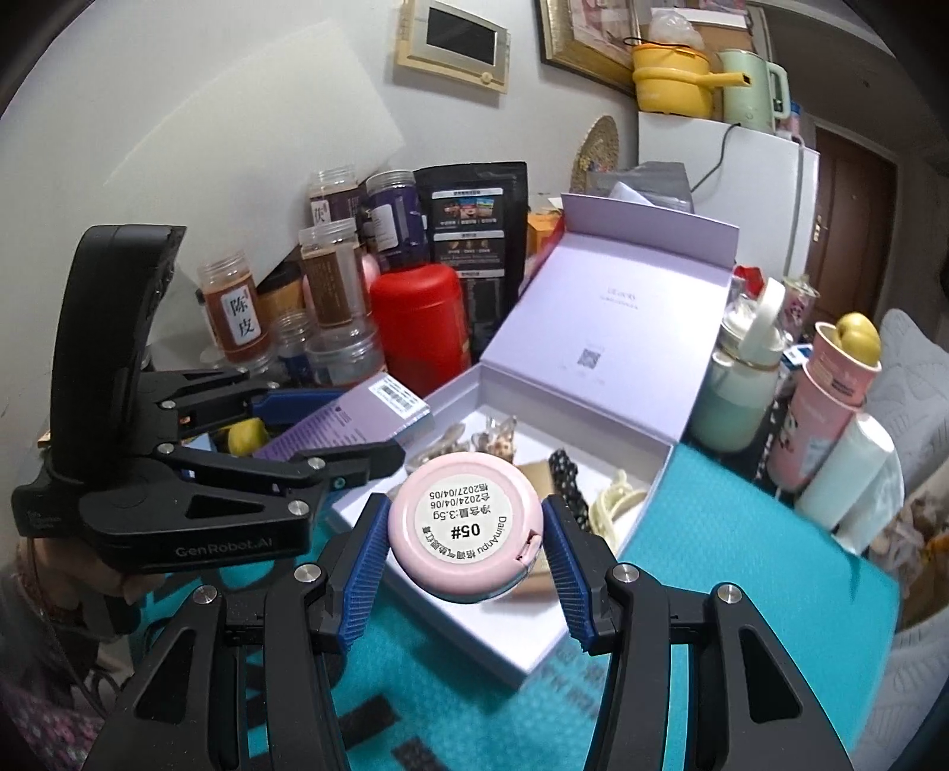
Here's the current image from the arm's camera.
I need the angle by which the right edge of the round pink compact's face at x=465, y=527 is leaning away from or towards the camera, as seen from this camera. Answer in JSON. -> {"direction": "towards", "degrees": 6}
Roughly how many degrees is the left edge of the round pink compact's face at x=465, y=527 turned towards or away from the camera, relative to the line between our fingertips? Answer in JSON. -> {"direction": "away", "degrees": 6}
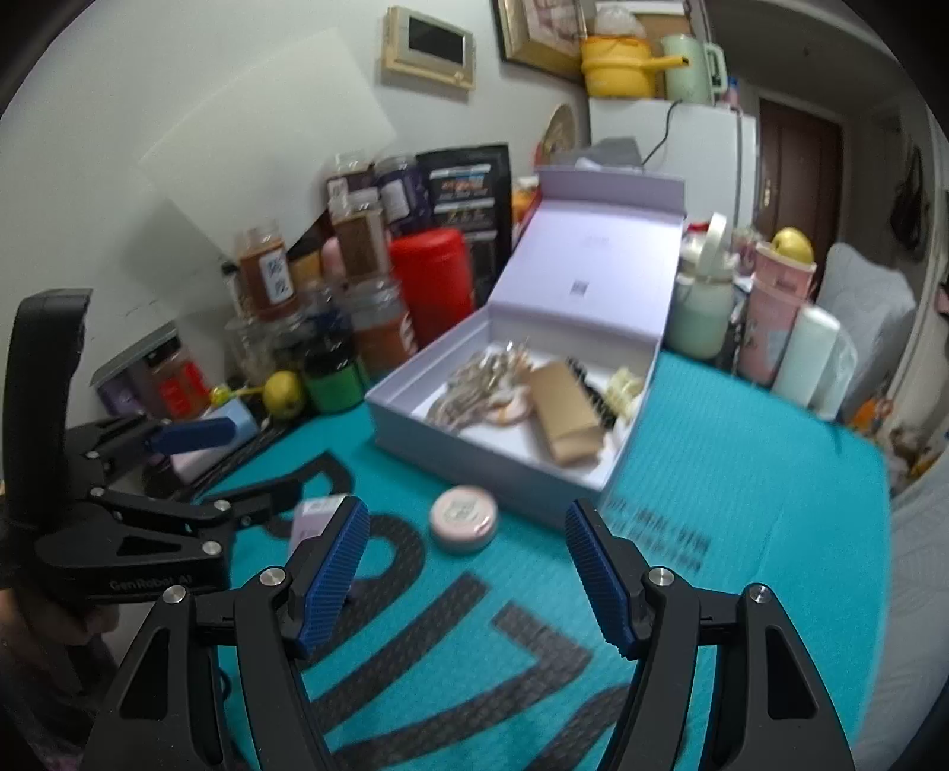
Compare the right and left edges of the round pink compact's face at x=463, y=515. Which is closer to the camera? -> Right
